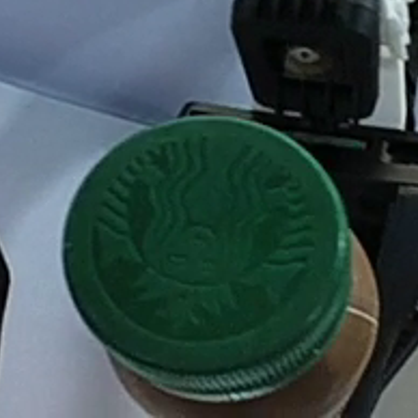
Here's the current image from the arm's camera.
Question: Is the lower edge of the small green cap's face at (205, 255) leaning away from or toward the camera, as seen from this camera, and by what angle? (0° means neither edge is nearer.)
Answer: Toward the camera by 12 deg

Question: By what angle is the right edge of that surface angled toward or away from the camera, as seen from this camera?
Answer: Toward the camera by 10 deg

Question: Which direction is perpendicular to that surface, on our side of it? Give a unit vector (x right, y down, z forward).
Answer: [-0.16, -0.27, -0.95]

